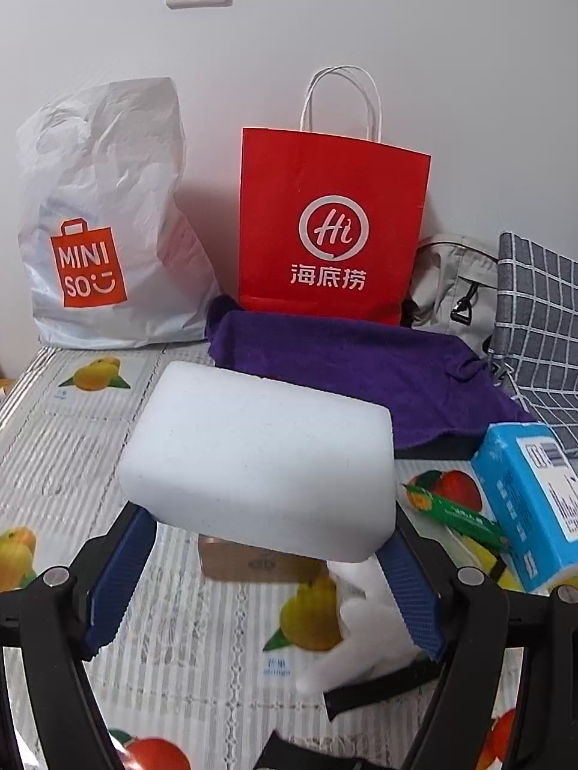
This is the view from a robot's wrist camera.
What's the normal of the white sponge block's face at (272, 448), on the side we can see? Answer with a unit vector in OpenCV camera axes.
(0.14, -0.65, -0.75)

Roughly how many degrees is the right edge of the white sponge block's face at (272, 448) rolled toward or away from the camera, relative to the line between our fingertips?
Away by 4°

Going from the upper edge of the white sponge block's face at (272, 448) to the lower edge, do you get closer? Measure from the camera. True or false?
True

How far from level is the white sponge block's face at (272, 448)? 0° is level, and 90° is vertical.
11°

